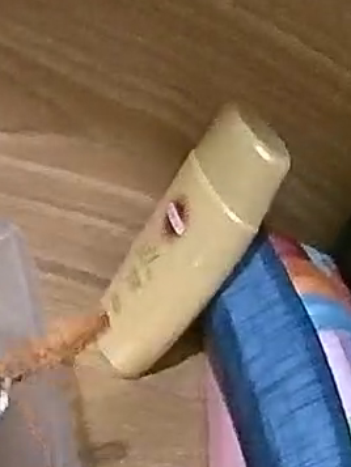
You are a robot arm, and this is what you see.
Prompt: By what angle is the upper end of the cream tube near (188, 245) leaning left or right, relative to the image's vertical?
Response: 32° right.

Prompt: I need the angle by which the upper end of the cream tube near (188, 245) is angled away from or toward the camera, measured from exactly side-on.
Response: 22° toward the camera.

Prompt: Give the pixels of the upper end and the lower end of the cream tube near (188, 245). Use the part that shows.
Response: (259, 119) and (107, 365)

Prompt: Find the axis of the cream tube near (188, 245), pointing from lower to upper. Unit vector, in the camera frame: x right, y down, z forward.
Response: (0.52, -0.77, -0.37)

